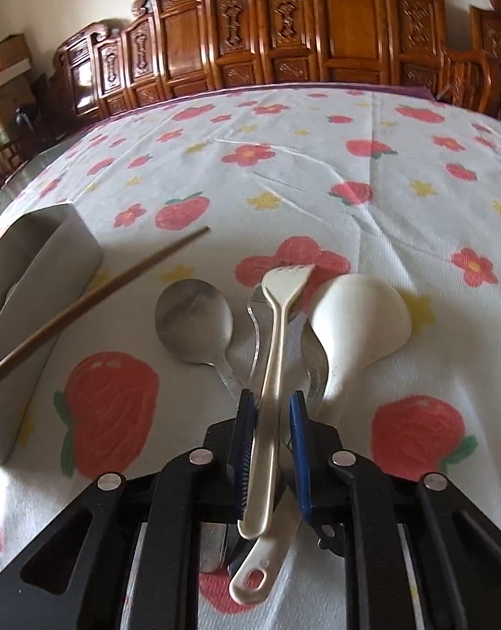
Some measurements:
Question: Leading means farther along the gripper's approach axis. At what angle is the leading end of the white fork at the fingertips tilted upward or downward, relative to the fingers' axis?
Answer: 51 degrees up

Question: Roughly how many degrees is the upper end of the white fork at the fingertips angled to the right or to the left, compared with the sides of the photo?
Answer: 5 degrees right

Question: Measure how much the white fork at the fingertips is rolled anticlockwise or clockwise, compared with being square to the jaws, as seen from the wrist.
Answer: 6 degrees clockwise

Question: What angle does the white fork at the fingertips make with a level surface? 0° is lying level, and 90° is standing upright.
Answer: 7 degrees

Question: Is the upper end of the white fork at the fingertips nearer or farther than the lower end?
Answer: farther

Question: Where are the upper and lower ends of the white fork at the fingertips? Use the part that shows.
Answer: [283, 261] and [258, 540]

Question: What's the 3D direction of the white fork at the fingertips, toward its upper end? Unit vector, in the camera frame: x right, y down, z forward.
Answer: (0.12, -0.89, 0.43)

